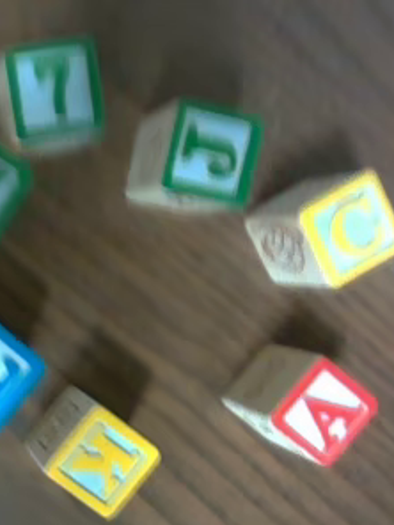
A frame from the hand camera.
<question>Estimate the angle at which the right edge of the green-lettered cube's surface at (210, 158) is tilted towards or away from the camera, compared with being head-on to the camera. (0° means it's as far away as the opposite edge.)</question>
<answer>29 degrees away from the camera</answer>
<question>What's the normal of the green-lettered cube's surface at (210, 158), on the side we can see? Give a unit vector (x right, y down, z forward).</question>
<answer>(0.47, 0.02, -0.88)</answer>
